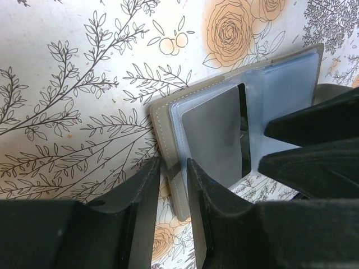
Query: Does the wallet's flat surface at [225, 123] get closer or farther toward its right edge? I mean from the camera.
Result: farther
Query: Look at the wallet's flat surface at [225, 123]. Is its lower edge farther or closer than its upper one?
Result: farther
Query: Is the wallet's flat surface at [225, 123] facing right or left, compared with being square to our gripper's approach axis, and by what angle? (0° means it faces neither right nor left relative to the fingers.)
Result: right by 29°
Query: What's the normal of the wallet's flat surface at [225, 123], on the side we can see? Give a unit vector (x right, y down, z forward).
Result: (0.46, 0.38, -0.80)
